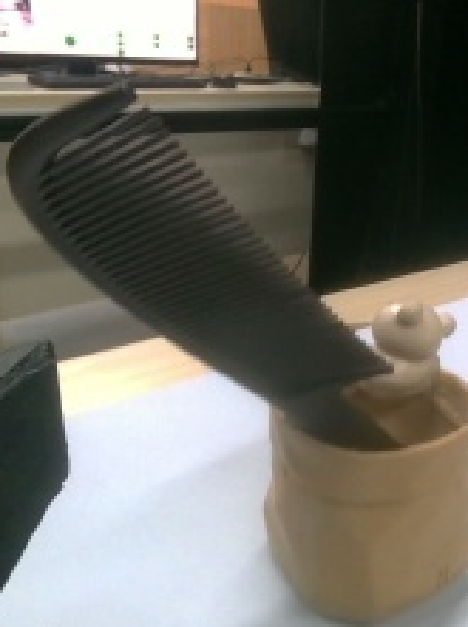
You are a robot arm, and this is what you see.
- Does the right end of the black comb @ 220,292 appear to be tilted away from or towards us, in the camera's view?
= away
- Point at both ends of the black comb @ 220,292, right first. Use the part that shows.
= 393,446 and 32,123
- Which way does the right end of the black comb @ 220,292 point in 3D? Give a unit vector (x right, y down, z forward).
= x=0.59, y=0.52, z=0.62
